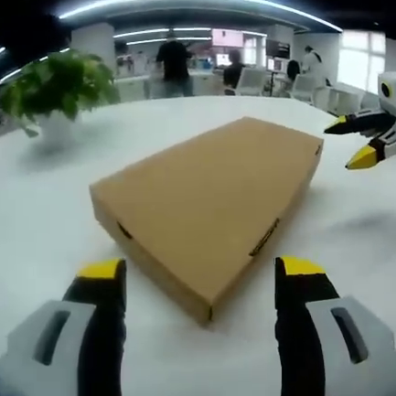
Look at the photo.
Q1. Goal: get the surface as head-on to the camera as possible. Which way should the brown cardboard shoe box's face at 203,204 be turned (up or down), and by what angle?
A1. turn it 48 degrees down

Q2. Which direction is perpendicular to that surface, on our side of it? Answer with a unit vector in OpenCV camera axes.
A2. (-0.02, -0.77, -0.64)

